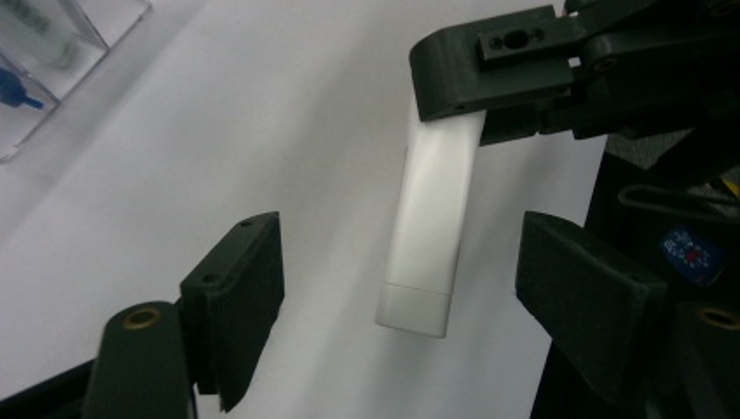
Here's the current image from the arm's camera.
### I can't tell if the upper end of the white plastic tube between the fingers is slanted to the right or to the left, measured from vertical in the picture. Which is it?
Right.

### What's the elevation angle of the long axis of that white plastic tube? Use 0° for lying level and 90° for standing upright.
14 deg.

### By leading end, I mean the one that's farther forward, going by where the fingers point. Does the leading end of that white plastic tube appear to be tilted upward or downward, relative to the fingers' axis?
Up.

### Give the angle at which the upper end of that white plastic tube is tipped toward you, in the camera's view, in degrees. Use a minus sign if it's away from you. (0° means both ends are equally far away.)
-7

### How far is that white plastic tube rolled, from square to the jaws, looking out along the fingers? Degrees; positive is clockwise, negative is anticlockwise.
13

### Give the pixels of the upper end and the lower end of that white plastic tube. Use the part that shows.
(452, 107) and (407, 331)

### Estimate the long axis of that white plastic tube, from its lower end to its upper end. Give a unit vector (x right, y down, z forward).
(0.21, -0.97, 0.11)

